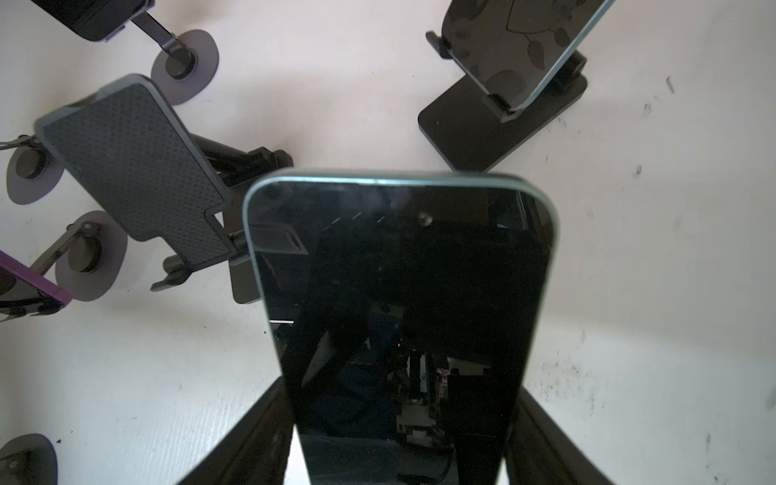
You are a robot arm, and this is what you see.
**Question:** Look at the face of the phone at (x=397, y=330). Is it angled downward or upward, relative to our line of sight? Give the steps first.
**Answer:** Normal (right, down, forward): (-0.13, 0.43, -0.89)
Result: down

